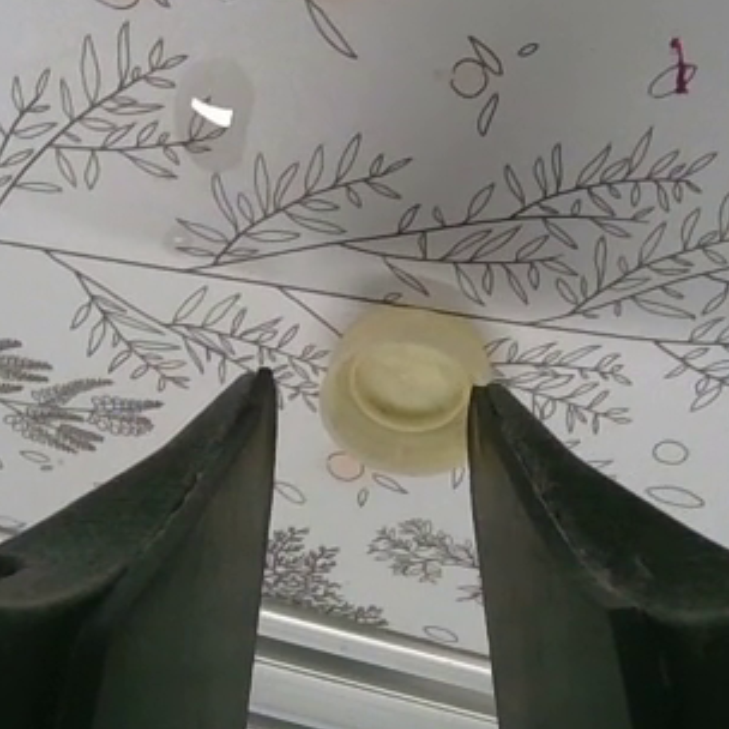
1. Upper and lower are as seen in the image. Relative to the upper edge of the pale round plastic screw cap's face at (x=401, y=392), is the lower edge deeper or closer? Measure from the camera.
deeper
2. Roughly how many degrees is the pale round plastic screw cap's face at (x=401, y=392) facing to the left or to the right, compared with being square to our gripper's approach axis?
9° left
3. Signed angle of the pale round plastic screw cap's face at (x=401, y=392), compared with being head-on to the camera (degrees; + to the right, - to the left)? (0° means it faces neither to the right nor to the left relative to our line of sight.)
-9
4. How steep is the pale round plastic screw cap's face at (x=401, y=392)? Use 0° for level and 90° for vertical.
7°
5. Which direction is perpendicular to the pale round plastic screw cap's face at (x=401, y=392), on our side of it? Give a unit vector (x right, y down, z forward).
x=-0.17, y=0.49, z=-0.86
